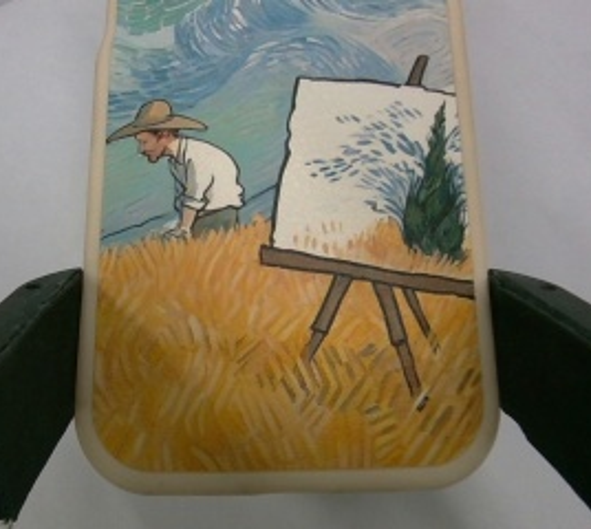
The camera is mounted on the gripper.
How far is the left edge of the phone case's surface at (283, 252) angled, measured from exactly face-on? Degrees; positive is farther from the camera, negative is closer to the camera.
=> -4
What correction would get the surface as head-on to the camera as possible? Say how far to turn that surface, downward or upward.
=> Turn it 12 deg down.
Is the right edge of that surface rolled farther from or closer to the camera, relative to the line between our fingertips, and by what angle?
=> 2 deg closer.
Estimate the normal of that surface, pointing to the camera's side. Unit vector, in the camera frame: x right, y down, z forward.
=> x=0.09, y=-0.19, z=-0.98
